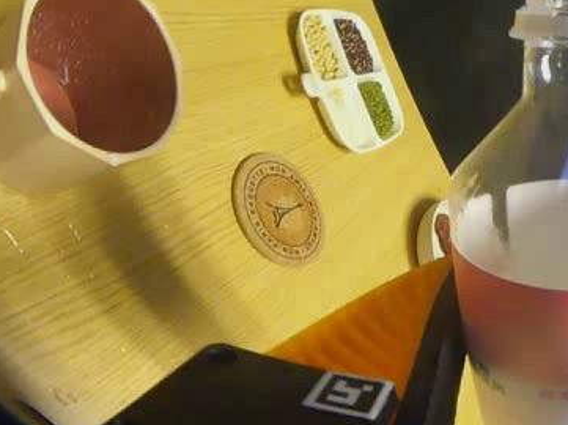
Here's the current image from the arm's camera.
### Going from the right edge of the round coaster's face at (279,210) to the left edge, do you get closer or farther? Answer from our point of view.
Closer.

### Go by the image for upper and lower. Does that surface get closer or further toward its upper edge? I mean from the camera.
Further.

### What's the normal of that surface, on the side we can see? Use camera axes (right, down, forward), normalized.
x=0.66, y=-0.27, z=-0.70

